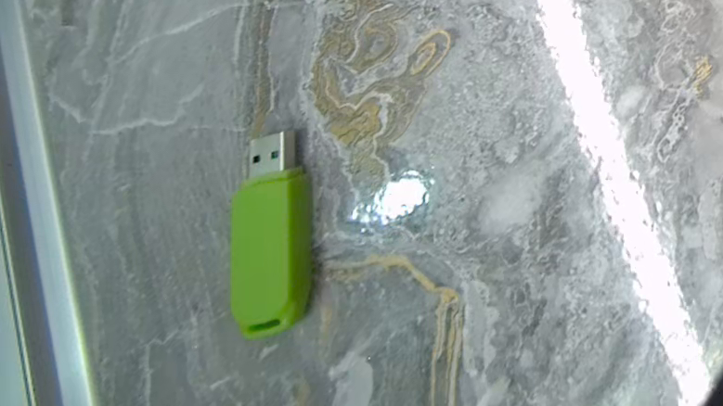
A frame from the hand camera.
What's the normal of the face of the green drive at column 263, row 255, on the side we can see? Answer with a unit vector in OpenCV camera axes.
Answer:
[-0.62, 0.17, -0.76]
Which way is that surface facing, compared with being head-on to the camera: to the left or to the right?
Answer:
To the left
